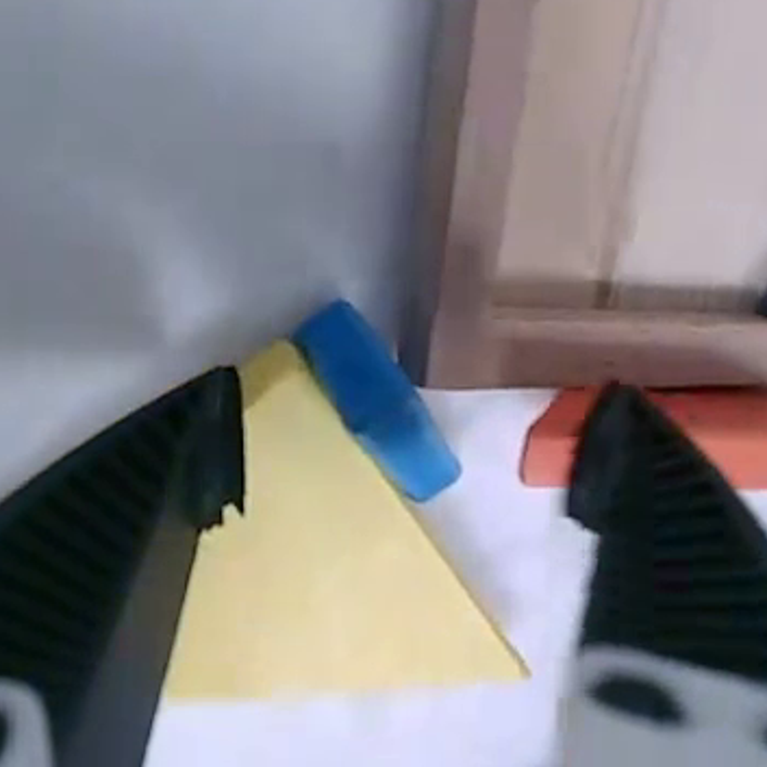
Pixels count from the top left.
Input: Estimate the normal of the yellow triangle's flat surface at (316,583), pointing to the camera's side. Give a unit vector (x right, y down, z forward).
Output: x=0.36, y=0.40, z=-0.84
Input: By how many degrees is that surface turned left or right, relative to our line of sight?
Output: right by 21 degrees
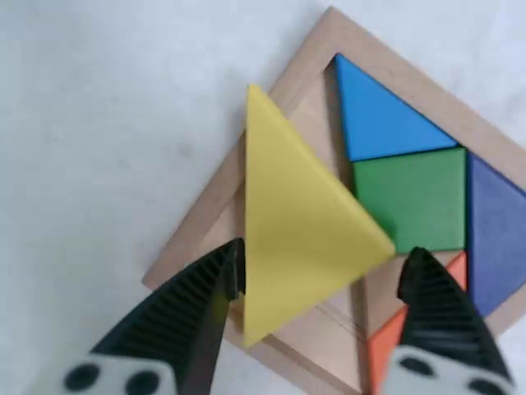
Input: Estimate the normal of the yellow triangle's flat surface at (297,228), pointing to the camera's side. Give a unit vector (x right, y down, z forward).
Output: x=-0.17, y=0.30, z=-0.94
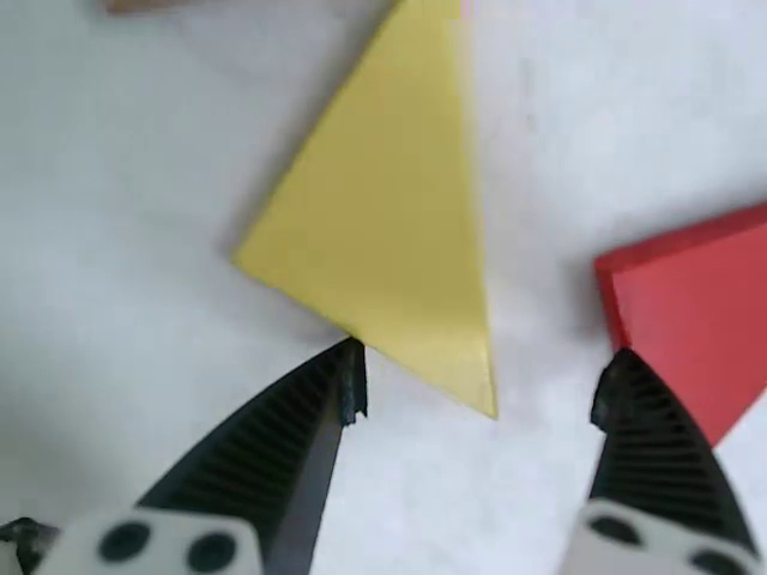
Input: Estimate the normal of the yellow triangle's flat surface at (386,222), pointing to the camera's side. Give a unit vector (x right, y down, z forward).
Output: x=0.00, y=0.39, z=-0.92
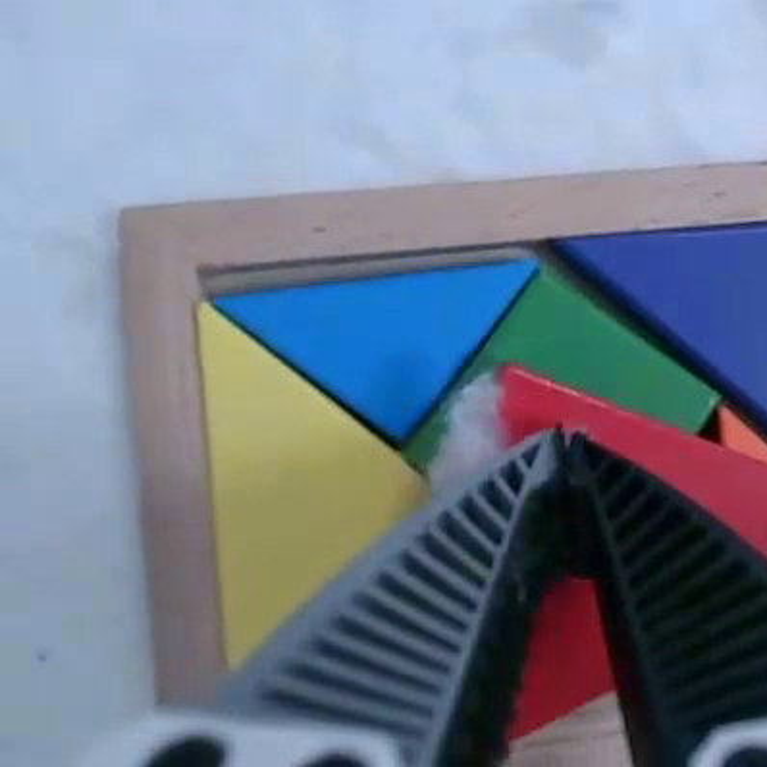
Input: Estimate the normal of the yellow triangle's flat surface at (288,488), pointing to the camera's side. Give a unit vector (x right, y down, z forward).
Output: x=-0.15, y=0.02, z=-0.99
